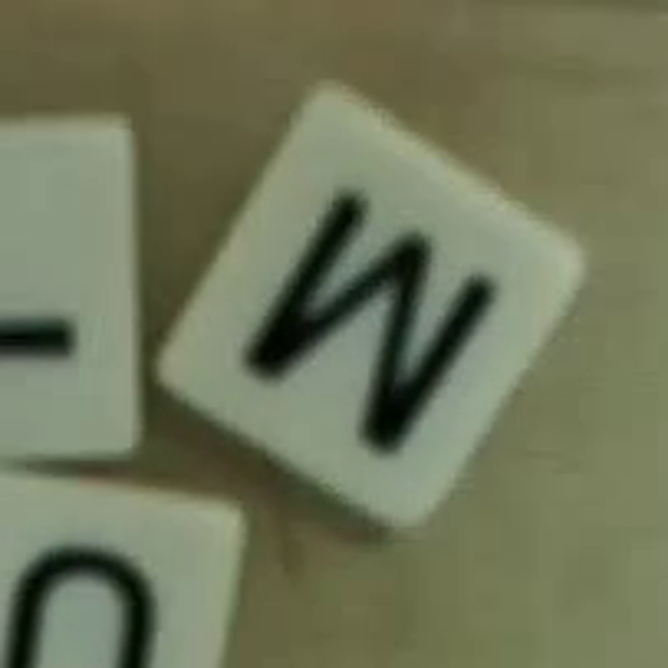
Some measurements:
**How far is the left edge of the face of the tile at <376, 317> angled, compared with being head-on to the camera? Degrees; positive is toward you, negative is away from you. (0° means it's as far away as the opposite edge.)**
3

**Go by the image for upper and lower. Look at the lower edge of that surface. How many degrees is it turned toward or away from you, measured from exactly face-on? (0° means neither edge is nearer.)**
7 degrees away from me

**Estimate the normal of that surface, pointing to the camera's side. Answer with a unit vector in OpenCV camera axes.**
(0.04, 0.12, -0.99)

